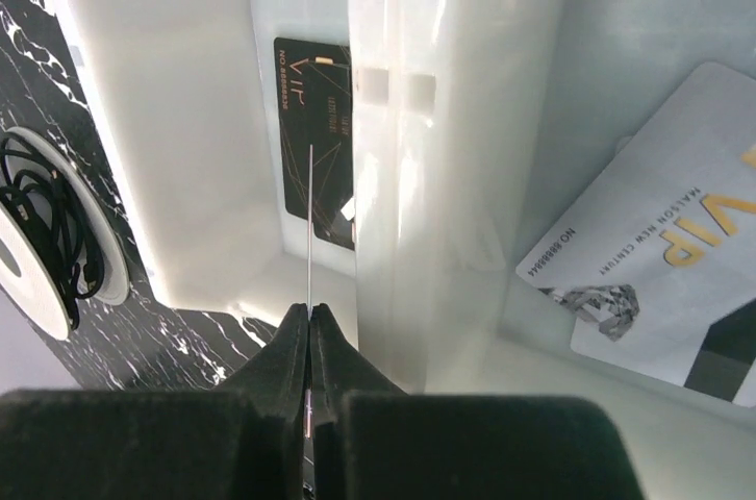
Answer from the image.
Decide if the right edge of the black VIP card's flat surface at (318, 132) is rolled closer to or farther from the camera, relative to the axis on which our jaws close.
closer

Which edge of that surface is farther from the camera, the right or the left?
left

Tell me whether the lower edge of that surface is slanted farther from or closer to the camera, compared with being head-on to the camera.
farther

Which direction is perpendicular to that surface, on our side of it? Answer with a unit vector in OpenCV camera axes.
(-0.50, 0.48, -0.72)

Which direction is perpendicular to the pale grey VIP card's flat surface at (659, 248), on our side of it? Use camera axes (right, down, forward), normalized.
(-0.49, 0.48, -0.73)

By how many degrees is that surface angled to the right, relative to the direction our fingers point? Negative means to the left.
-37

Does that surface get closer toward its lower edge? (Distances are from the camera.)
no

